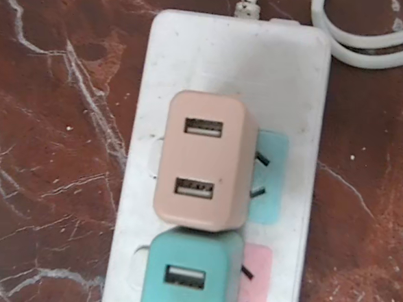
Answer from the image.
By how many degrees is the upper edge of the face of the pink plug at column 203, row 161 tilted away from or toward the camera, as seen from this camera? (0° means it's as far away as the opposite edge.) 5° away
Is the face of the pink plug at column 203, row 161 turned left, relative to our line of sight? yes
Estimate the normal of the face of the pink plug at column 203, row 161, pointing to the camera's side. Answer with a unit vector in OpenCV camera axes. x=-0.21, y=-0.10, z=-0.97
